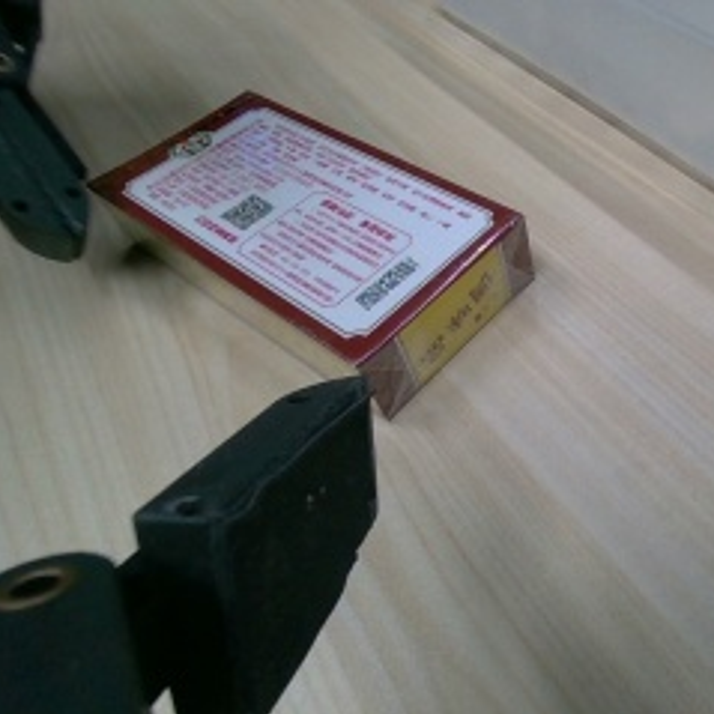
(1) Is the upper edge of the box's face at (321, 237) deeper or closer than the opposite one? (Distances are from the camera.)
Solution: Deeper.
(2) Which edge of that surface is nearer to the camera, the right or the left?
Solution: Right.
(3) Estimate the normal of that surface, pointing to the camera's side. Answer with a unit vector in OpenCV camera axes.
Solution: x=-0.32, y=-0.59, z=-0.74
